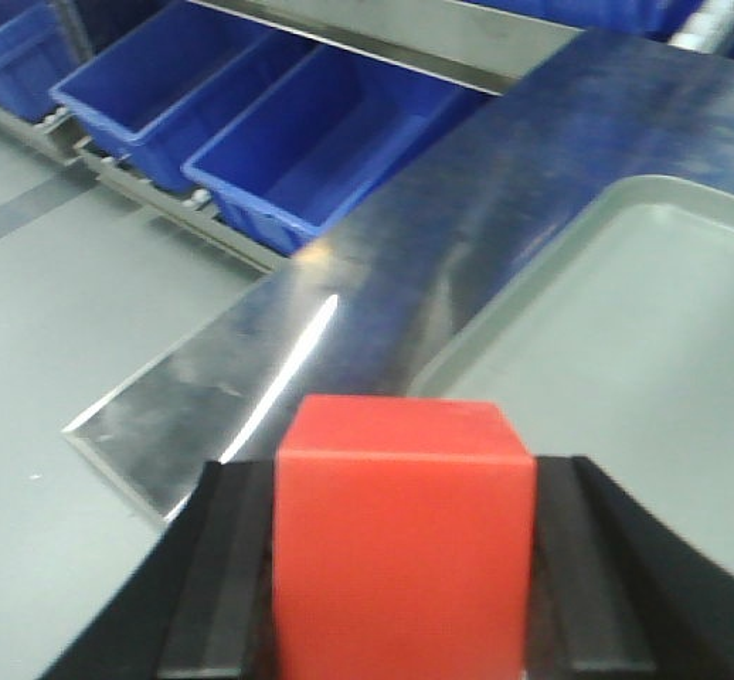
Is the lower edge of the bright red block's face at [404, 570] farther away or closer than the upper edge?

Farther away.

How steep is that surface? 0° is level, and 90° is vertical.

58°.

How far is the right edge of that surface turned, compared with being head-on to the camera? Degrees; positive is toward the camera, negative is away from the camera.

-7

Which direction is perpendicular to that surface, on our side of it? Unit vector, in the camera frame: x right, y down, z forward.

(0.05, 0.26, -0.96)

